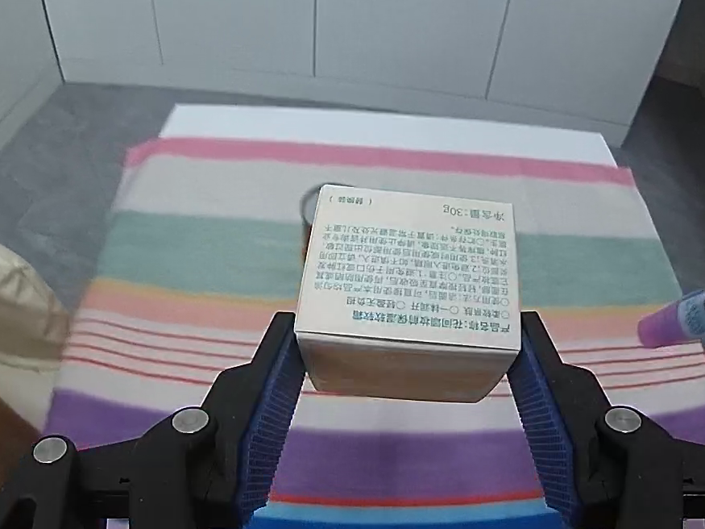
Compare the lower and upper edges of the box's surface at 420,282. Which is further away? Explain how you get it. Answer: Normal (right, down, forward): x=0.00, y=-0.48, z=-0.88
Result: Upper.
